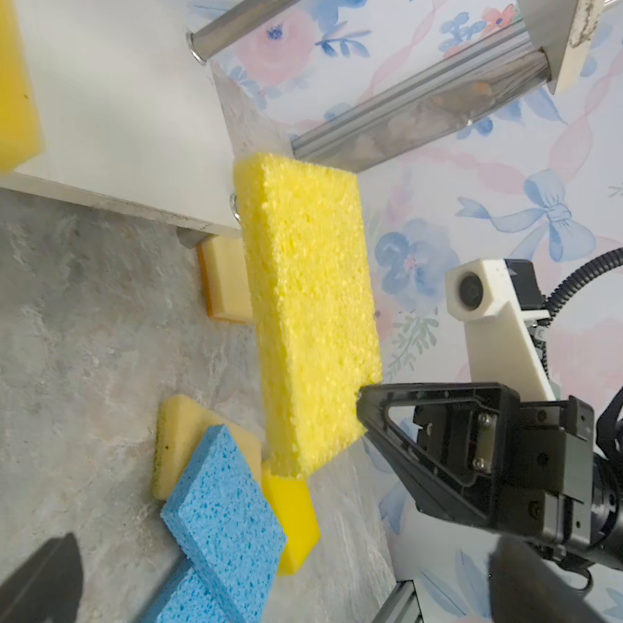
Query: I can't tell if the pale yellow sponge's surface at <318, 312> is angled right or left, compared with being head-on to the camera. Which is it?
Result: Right
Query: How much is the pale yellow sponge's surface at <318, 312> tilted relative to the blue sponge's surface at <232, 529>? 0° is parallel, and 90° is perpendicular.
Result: 12°
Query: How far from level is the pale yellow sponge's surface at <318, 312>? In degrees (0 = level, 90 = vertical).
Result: 18°
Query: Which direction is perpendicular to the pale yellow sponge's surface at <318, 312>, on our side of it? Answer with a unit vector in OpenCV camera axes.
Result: (0.81, -0.09, -0.58)
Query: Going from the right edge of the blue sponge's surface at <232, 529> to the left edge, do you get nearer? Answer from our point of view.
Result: Yes
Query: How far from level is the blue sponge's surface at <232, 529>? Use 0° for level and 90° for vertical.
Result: 7°
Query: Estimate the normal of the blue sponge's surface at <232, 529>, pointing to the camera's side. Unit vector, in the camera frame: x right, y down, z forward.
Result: (0.89, -0.19, -0.41)
